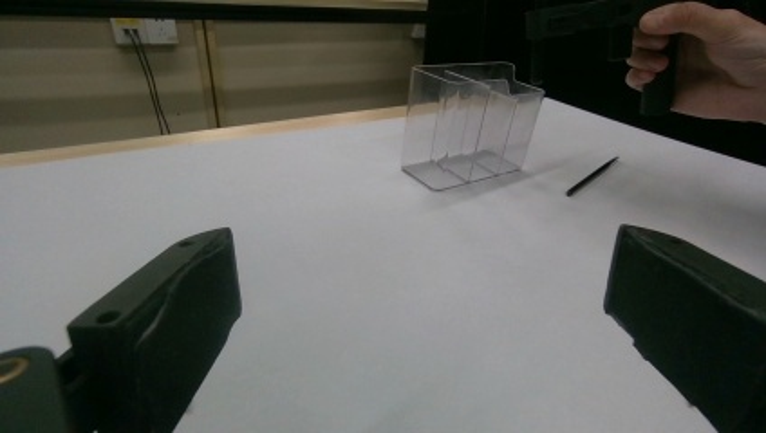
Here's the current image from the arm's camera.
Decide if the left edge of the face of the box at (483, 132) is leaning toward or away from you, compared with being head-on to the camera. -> toward me
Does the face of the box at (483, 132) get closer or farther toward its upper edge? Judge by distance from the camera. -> closer
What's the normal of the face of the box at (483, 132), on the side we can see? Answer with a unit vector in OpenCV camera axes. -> (0.53, 0.51, -0.68)
